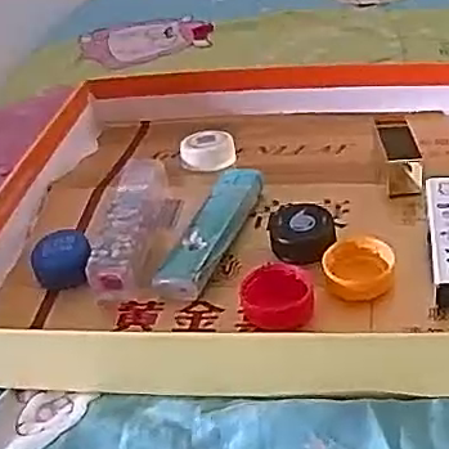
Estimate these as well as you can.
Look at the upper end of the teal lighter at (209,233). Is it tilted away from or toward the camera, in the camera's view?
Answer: Away from the camera
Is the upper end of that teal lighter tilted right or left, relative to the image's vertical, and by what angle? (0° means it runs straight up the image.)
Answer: Right by 32°
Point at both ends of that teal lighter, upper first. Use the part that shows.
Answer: (252,166) and (167,300)
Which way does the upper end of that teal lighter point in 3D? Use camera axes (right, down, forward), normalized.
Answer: [0.40, -0.63, 0.67]
